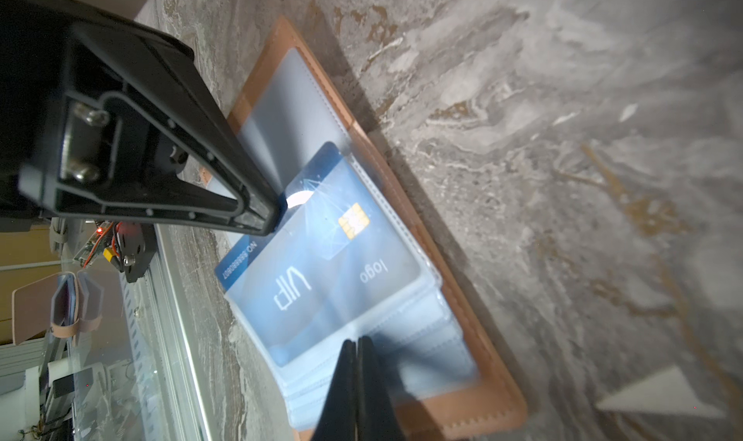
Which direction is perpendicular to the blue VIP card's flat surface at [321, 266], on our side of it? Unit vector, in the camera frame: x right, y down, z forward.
(-0.41, 0.11, -0.90)
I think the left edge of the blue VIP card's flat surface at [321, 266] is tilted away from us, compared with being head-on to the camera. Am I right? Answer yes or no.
yes
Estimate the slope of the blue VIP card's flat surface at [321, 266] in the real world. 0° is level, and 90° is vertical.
9 deg
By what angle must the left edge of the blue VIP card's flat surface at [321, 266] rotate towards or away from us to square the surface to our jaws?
turn it towards us by 29 deg
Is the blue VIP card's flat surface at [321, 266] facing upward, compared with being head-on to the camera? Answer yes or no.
no
